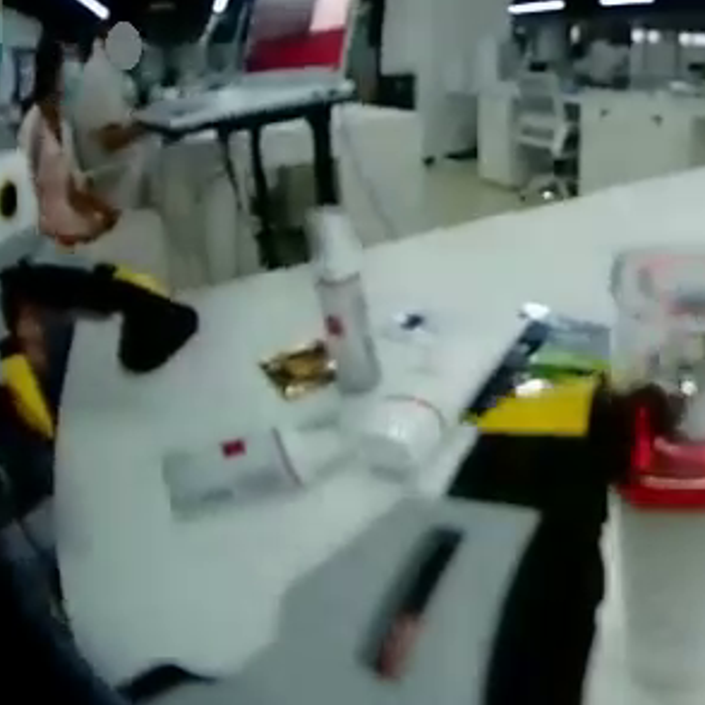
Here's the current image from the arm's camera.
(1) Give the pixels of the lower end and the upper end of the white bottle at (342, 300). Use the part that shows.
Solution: (363, 392) and (330, 206)
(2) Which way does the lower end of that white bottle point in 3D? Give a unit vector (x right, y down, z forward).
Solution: (0.17, 0.89, 0.42)
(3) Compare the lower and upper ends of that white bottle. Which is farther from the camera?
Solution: lower
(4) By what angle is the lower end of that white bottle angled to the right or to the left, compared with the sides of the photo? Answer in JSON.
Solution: {"direction": "right", "degrees": 10}
